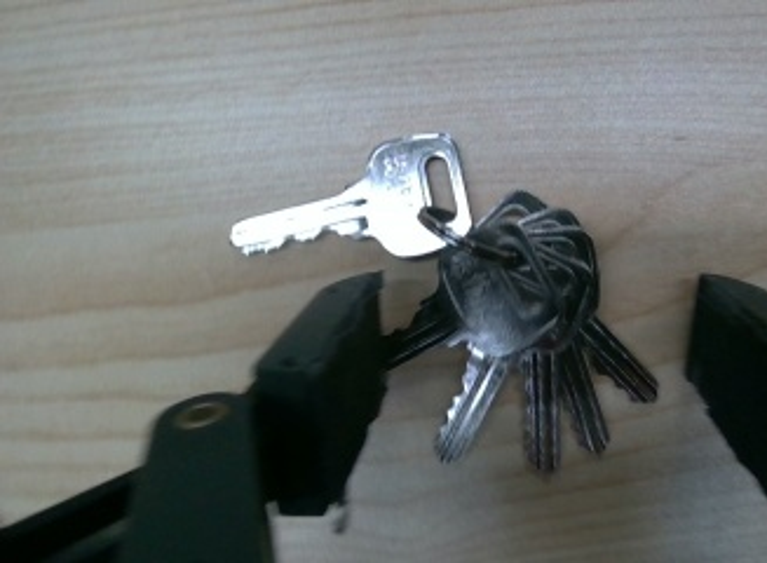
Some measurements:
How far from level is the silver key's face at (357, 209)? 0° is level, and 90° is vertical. 4 degrees
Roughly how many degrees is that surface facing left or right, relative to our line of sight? left by 21 degrees
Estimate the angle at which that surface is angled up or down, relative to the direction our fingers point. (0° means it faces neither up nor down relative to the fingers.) up by 15 degrees
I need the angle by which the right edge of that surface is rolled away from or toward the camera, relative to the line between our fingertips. toward by 6 degrees
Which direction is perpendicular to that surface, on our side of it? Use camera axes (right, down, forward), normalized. x=-0.32, y=0.05, z=-0.95
